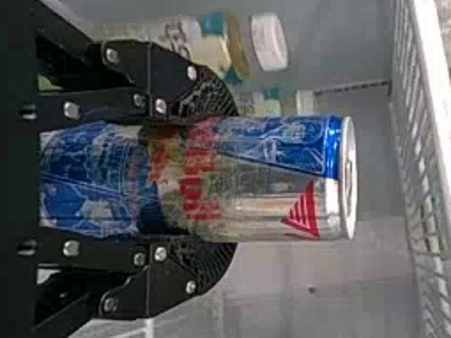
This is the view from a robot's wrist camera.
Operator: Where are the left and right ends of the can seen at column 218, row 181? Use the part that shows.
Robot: column 39, row 180 and column 356, row 181
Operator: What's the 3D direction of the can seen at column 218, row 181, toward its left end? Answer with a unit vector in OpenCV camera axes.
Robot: (-0.93, 0.00, 0.37)
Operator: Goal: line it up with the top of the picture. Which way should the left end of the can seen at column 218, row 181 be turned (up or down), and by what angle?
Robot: 0 degrees
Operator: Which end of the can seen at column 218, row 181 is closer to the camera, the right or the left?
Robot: the right end
